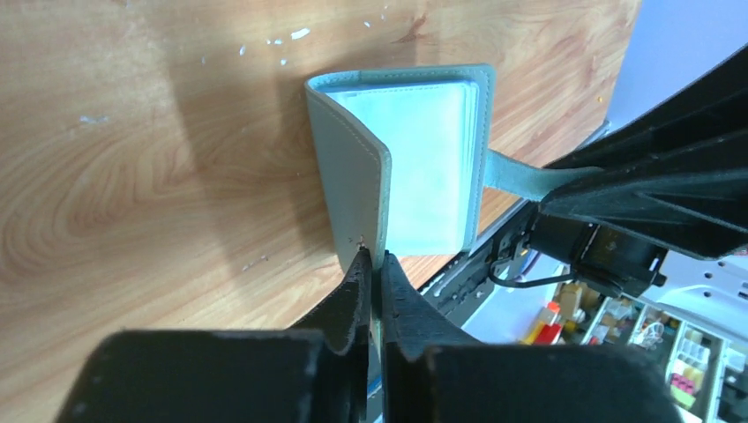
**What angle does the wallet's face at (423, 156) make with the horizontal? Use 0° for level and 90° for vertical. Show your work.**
Normal (right, down, forward): [-0.07, 0.55, -0.83]
Up: [0.73, 0.37, -0.58]
Result: 51 degrees

